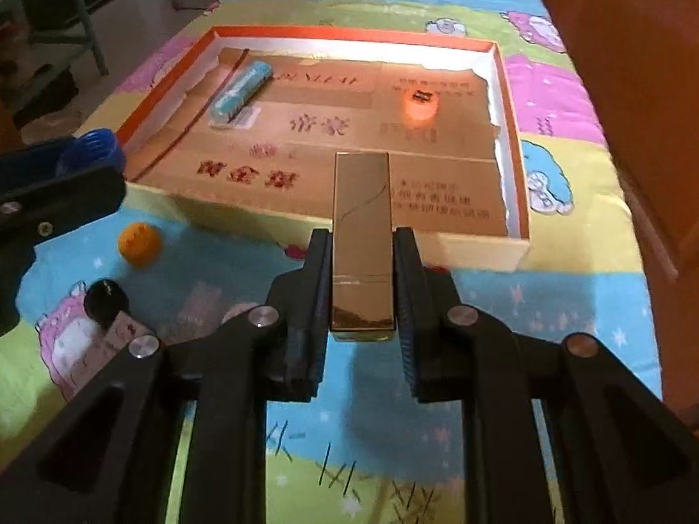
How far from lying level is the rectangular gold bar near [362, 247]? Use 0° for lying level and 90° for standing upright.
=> 9 degrees.
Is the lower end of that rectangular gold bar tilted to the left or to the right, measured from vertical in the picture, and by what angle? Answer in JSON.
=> {"direction": "left", "degrees": 1}
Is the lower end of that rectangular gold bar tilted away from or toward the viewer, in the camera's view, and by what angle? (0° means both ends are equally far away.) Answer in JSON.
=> {"direction": "toward", "degrees": 25}
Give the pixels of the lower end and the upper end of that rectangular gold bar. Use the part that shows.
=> [361, 340] and [363, 153]
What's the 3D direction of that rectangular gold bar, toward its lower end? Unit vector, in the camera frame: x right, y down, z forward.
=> (-0.03, 0.93, -0.36)
